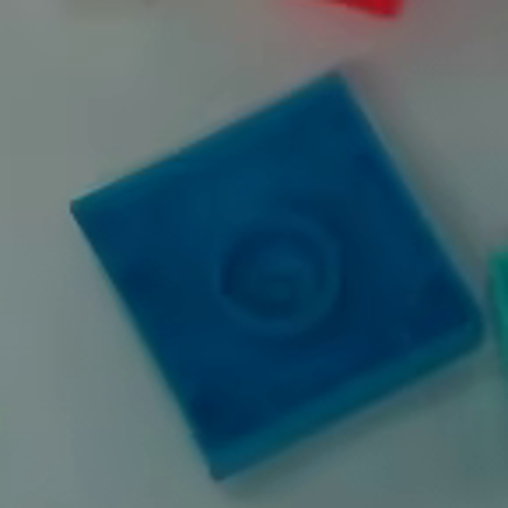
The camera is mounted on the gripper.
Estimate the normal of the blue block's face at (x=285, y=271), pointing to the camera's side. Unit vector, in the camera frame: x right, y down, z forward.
[-0.04, -0.38, -0.92]
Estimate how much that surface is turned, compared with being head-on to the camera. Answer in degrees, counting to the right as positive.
-2
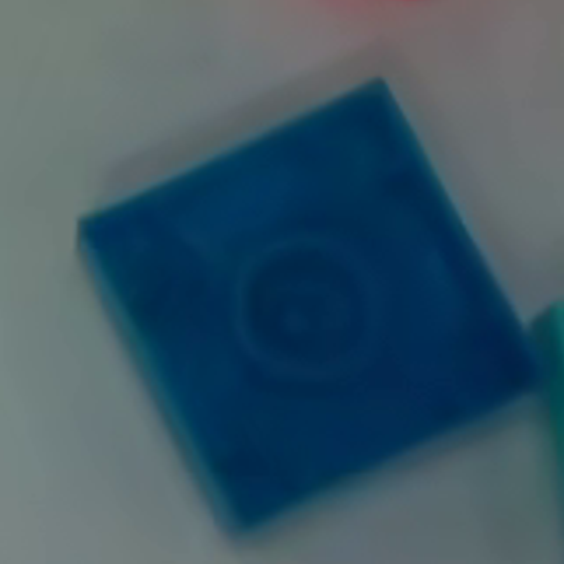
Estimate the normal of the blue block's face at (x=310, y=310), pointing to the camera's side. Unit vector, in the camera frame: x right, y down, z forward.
[0.19, -0.20, -0.96]
